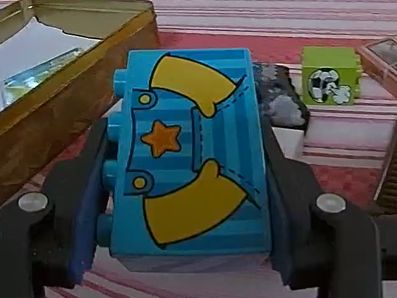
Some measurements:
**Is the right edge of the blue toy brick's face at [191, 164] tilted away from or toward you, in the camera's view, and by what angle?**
1° toward.

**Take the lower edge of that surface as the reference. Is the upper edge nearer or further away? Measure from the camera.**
Further away.

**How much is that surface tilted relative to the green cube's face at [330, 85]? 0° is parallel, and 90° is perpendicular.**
66°.

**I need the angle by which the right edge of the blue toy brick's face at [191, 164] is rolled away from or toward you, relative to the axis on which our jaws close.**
3° toward.

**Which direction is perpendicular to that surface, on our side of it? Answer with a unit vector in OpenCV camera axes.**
(0.00, -0.45, -0.90)

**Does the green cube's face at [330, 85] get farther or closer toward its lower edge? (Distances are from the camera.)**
Farther.

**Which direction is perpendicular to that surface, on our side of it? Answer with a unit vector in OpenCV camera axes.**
(-0.27, 0.60, -0.75)

